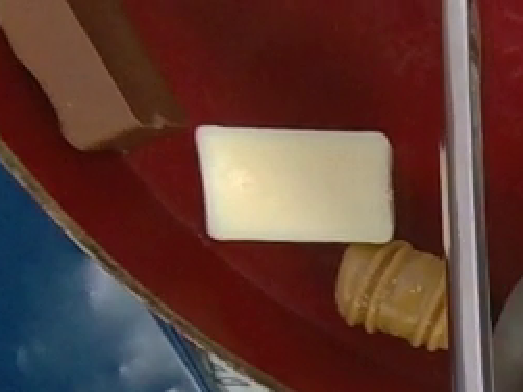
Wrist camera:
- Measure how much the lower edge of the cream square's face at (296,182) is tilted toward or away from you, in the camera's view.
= 0 deg
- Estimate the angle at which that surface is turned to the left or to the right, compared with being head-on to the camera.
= 11 deg left
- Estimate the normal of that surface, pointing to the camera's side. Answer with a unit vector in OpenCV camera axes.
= (-0.23, 0.02, -0.97)
